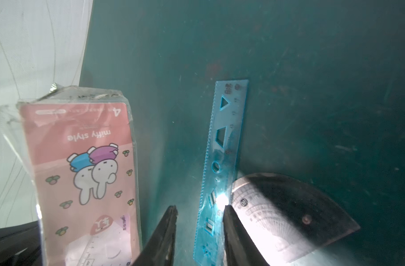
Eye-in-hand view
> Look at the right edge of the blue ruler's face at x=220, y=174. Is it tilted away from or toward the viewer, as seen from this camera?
toward
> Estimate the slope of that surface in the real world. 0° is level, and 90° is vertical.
1 degree
